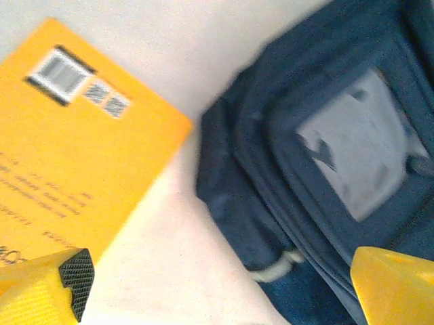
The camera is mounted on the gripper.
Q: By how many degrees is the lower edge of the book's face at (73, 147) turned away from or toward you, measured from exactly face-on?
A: Toward me by 7 deg
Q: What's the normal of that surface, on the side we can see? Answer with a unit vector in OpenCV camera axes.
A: x=0.33, y=-0.07, z=-0.94
